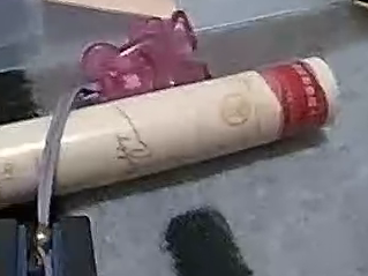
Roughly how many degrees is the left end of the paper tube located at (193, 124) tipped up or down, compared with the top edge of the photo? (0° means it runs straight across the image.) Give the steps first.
Ends: left (47, 157); right (337, 87)
Result: 14° down
